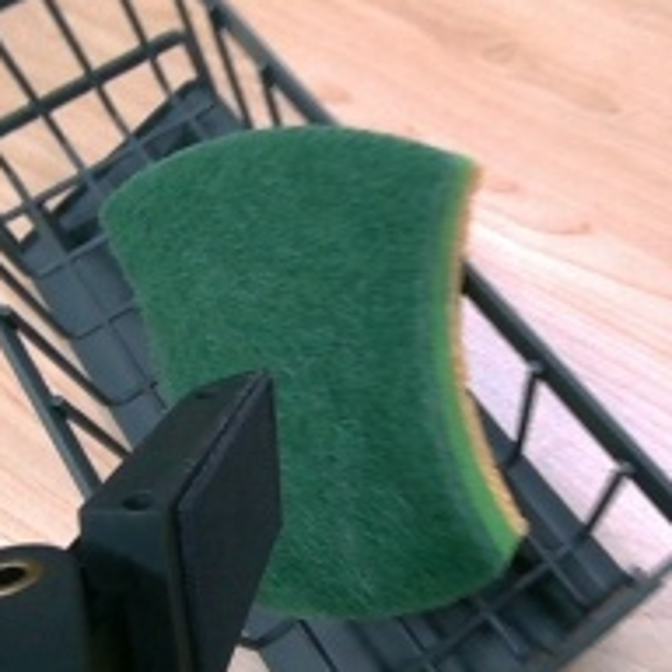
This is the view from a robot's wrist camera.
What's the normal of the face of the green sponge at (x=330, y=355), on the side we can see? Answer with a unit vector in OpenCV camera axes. x=-0.37, y=0.12, z=-0.92
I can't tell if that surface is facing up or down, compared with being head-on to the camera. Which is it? Down
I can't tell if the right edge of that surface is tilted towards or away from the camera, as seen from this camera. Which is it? Towards
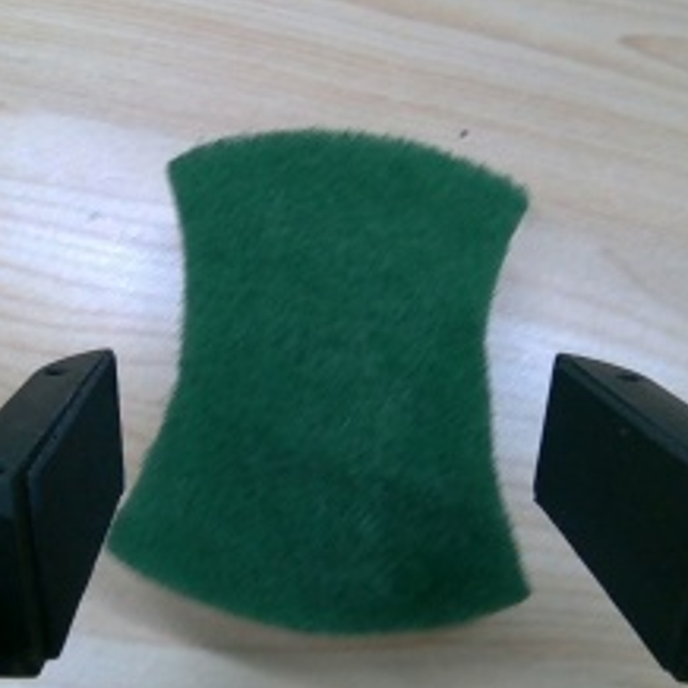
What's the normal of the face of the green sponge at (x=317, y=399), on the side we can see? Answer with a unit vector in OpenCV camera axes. x=0.06, y=-0.31, z=-0.95
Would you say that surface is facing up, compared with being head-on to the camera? Yes
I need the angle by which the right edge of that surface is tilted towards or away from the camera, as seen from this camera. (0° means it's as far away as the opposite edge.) Away by 1°
